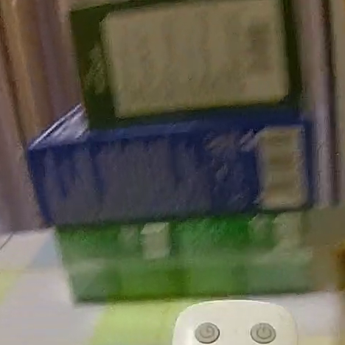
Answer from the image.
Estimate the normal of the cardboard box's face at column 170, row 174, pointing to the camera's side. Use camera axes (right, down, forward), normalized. x=-0.18, y=0.36, z=-0.91
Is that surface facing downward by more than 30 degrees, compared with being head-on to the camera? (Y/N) N
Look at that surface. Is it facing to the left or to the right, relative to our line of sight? left
